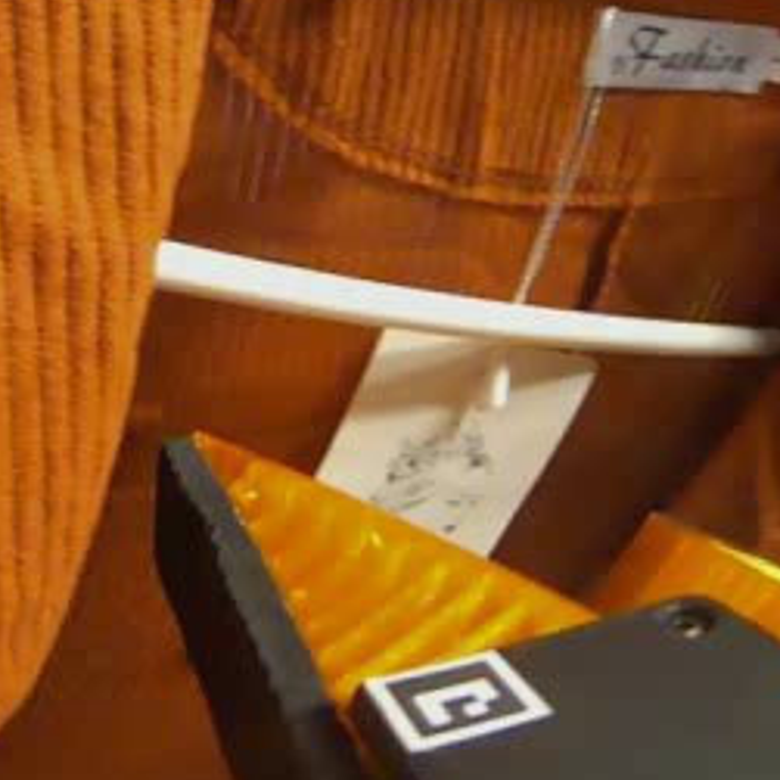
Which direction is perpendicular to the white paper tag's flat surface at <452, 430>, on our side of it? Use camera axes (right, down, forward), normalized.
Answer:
(0.41, 0.43, -0.81)
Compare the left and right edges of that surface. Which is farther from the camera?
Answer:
Right
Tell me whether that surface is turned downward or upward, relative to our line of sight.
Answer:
Down
